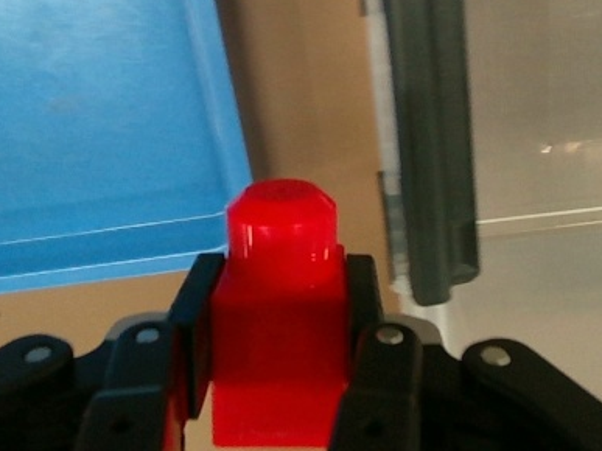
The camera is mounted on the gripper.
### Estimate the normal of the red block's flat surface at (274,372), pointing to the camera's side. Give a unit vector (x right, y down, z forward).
x=-0.03, y=0.21, z=-0.98

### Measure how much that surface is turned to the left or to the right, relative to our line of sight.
4° to the left

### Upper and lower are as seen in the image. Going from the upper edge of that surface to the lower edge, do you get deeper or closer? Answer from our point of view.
deeper

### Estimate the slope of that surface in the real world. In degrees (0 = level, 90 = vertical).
18°

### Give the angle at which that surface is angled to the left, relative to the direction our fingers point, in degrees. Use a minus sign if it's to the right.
0

